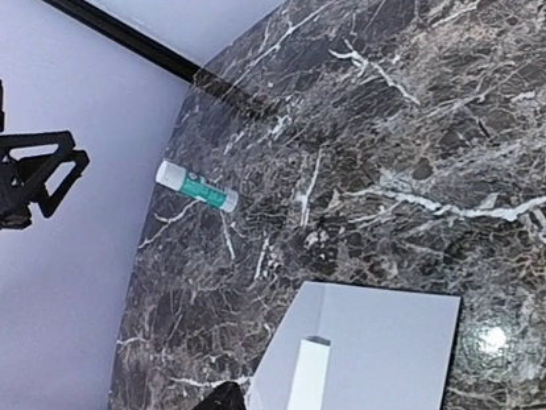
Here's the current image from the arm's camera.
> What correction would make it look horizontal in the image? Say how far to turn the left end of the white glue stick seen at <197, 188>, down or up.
turn it 25 degrees down
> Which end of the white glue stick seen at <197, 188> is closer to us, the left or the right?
the left end
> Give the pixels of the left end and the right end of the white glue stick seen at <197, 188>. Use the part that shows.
<158, 170> and <236, 206>
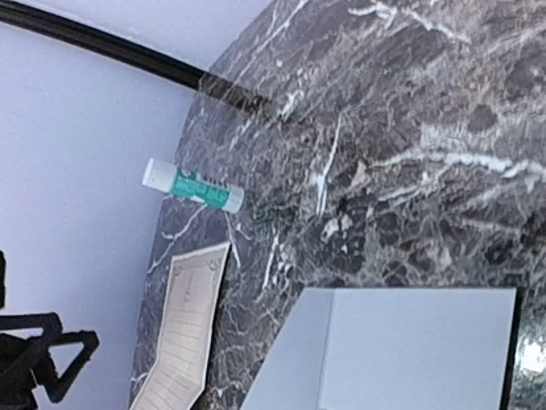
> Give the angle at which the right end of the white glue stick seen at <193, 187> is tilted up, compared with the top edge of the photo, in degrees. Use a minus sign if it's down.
-19
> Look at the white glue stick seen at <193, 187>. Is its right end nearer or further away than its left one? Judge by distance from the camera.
further away
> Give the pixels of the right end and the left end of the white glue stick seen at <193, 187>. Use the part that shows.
<242, 204> and <144, 170>
